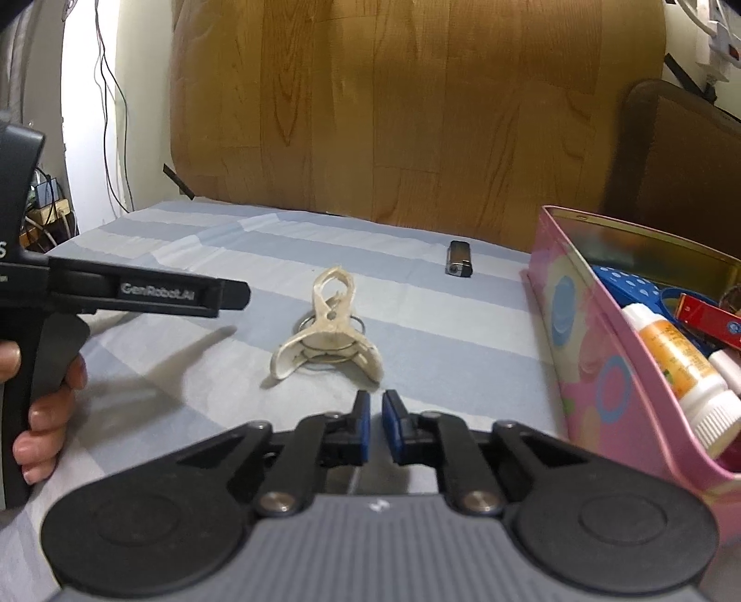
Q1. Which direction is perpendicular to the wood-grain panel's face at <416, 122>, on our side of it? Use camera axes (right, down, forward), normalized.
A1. (-0.34, 0.53, -0.78)

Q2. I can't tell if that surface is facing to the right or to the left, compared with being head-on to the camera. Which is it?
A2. left

